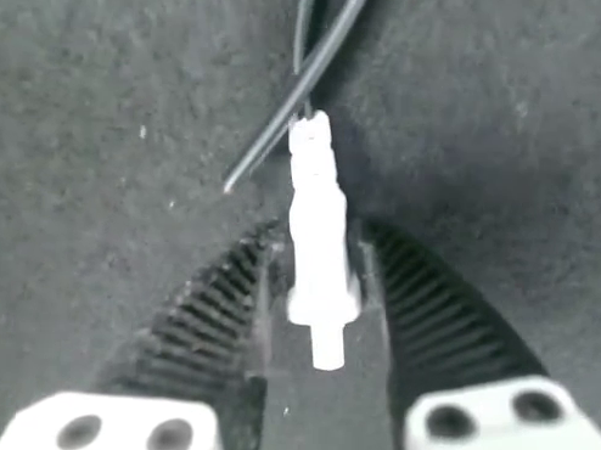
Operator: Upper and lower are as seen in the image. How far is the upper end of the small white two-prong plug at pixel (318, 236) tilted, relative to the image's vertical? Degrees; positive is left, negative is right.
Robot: 4
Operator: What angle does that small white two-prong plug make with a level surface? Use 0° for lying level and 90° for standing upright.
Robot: 17 deg
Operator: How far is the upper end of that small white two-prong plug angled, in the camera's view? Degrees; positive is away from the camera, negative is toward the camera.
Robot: -23
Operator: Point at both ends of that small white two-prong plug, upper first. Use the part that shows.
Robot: (309, 111) and (328, 370)
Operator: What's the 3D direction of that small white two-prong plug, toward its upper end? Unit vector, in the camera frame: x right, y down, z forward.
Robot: [-0.08, -0.94, -0.34]
